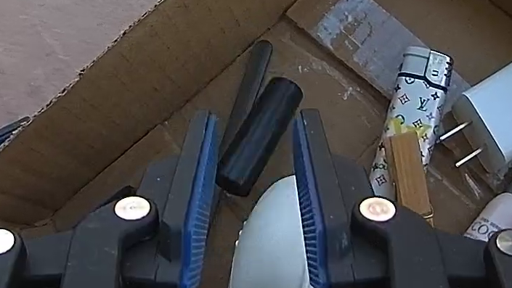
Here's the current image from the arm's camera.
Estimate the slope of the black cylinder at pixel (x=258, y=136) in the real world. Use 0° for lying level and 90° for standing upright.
5 degrees.
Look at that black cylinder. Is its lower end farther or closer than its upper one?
Closer.
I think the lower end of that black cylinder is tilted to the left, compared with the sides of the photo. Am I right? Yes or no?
Yes.
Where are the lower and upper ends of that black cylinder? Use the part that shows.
(x=226, y=191) and (x=291, y=81)
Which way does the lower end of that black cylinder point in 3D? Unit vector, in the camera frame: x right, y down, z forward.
[-0.49, 0.85, -0.21]
